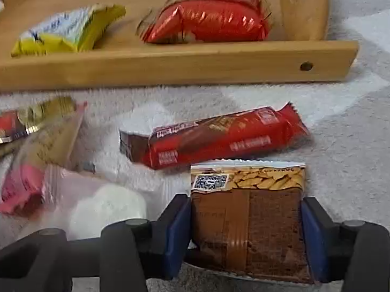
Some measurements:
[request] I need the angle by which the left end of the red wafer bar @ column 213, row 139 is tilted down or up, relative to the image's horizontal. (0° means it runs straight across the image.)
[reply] down by 10°
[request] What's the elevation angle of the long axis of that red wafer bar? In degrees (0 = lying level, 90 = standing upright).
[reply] 4°
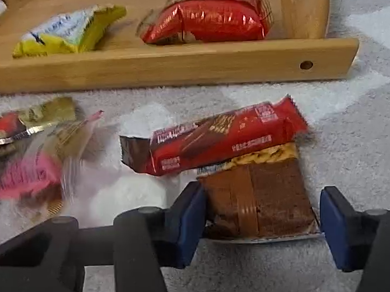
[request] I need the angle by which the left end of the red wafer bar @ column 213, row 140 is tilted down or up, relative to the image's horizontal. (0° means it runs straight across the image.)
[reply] down by 16°
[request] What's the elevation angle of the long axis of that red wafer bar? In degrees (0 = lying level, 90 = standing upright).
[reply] 8°
